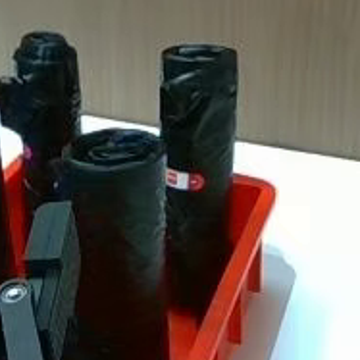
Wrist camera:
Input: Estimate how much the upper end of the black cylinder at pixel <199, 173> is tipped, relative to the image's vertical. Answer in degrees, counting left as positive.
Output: -1
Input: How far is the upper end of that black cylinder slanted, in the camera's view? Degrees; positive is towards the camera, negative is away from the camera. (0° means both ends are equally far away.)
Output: 27
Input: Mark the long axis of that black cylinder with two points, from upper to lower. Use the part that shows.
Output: <201, 45> and <196, 312>
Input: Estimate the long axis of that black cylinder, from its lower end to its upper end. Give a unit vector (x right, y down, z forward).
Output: x=0.01, y=-0.89, z=-0.46
